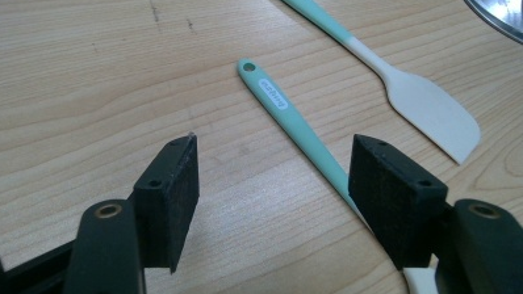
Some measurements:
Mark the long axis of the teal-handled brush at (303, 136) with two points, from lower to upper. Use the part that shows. (370, 220) and (241, 59)
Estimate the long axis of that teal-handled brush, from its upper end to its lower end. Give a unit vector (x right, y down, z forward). (0.58, 0.78, -0.23)
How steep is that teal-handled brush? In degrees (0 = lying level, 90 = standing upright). 3 degrees
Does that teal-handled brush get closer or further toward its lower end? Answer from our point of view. closer
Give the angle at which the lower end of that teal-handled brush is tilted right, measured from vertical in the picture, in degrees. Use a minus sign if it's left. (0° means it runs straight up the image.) 39
